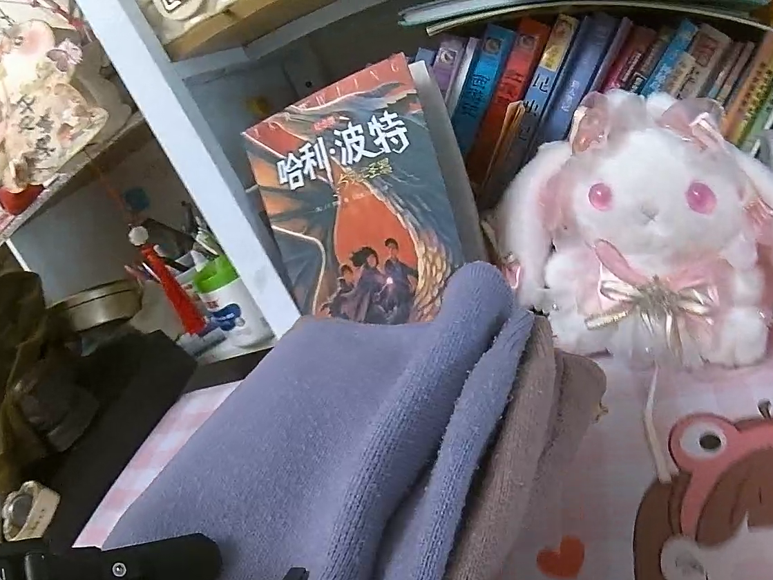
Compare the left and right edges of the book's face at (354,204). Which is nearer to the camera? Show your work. Normal (right, down, forward): [-0.55, 0.28, -0.79]
Result: the right edge
